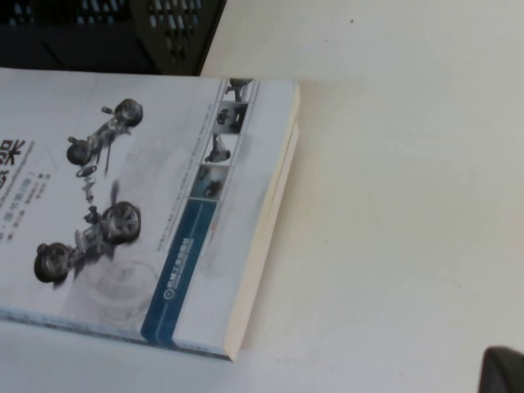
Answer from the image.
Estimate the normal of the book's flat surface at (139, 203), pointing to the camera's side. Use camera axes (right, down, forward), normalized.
[-0.24, -0.49, -0.84]
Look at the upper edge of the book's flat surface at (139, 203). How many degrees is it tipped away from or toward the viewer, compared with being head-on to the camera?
away from the viewer by 32 degrees
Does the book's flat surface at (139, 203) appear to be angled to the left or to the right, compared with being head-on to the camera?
to the left
